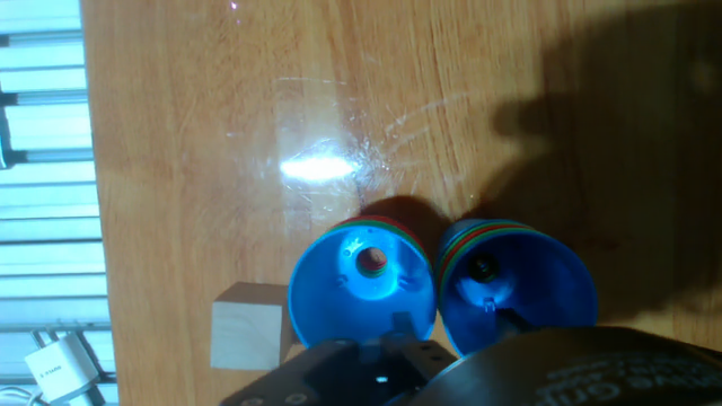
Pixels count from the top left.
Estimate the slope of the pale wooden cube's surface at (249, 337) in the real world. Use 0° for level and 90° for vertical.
2°.
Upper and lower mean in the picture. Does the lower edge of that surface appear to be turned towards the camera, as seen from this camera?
Nope.
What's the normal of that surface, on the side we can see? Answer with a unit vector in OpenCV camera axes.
[-0.04, 0.09, -1.00]
